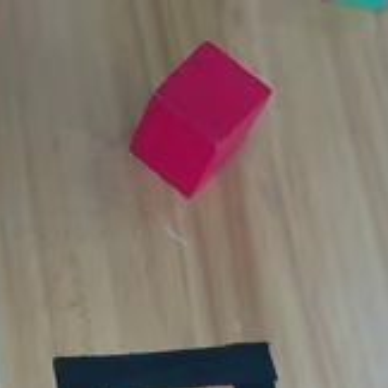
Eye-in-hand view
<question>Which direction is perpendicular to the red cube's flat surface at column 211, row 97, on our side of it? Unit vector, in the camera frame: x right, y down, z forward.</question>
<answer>[0.29, -0.54, -0.79]</answer>
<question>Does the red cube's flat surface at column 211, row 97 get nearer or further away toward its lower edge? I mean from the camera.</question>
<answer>nearer</answer>
